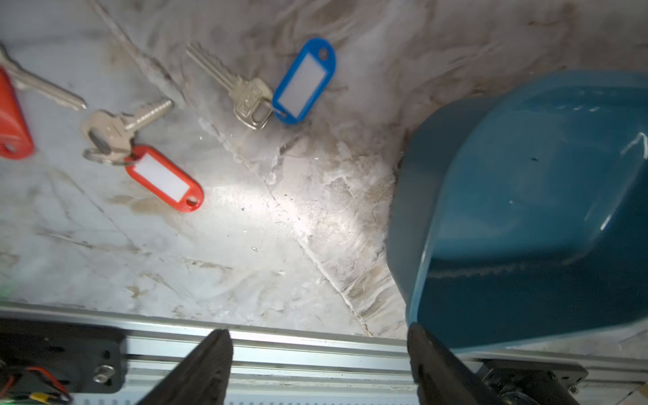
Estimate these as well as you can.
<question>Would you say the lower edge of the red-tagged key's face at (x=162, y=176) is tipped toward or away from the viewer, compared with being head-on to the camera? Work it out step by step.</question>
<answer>Normal (right, down, forward): x=0.16, y=0.38, z=-0.91
Result: away</answer>
